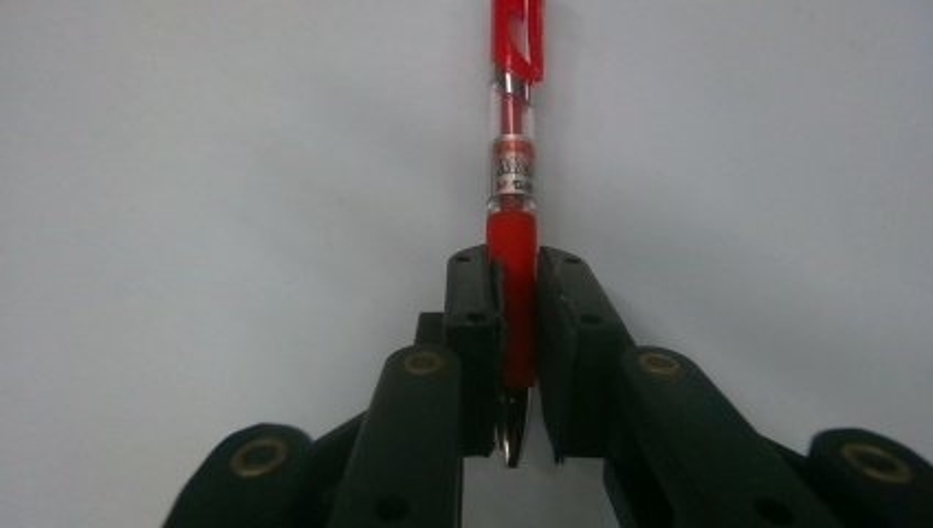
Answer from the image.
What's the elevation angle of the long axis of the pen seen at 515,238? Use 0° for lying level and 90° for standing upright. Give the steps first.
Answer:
Ends: lower 519,465; upper 510,0
Axis, upper to lower (right, down, forward): [0.00, 0.98, -0.20]
Up: [0.02, -0.31, -0.95]
Result: 6°
